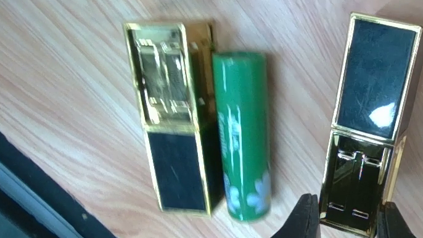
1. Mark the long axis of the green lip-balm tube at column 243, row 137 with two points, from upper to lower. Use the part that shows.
column 236, row 52 and column 250, row 220
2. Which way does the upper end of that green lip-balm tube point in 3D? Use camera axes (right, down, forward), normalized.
[-0.09, -0.95, -0.29]
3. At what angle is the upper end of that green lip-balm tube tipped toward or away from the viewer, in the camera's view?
20 deg toward
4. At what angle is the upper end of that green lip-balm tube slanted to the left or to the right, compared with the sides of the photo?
5 deg left
